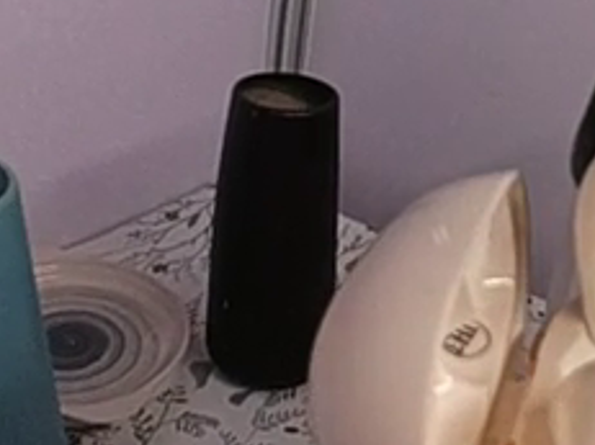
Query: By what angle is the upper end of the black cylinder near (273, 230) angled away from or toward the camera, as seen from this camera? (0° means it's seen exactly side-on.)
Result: toward by 29 degrees
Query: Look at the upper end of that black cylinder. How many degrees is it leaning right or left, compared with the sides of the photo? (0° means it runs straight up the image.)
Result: right by 6 degrees
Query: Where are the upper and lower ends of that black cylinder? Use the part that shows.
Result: (293, 74) and (261, 388)
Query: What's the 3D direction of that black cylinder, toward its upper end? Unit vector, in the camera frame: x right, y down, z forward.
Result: (0.11, -0.88, -0.46)
